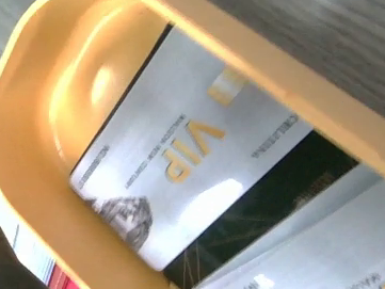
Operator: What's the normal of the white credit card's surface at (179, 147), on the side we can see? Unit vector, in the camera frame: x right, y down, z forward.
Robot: (-0.36, 0.25, -0.90)
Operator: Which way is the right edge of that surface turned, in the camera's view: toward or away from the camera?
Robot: Toward the camera
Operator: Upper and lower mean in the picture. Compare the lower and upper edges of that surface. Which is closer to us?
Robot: The upper edge
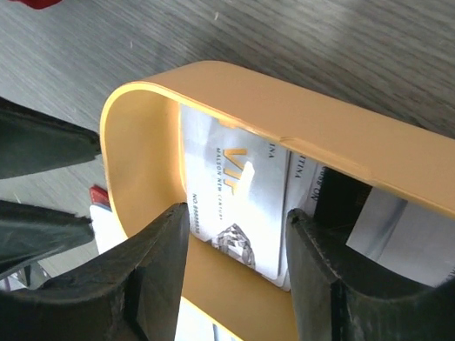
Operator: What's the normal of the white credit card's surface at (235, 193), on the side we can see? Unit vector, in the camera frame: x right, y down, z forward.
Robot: (-0.58, 0.45, -0.68)
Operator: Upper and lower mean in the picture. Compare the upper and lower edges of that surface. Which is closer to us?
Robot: The upper edge
